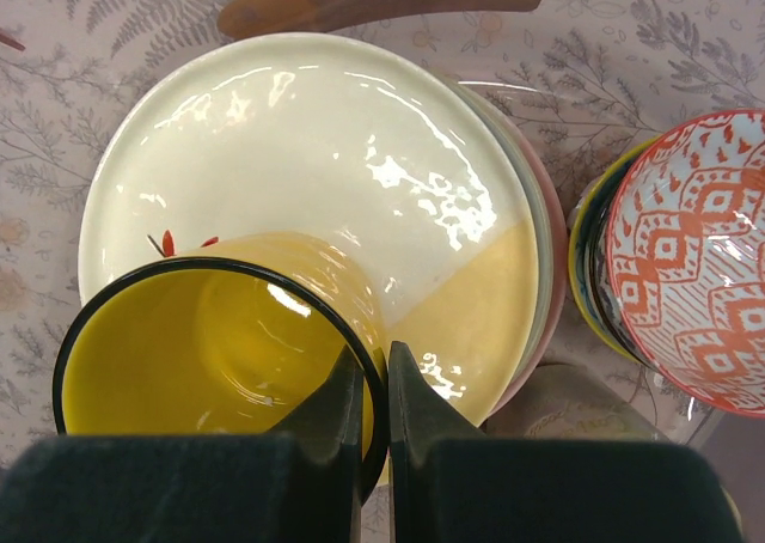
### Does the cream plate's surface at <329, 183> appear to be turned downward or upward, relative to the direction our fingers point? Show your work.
Normal (right, down, forward): (-0.08, 0.14, -0.99)
Fingers: (0.01, -0.74, 0.68)
Result: up

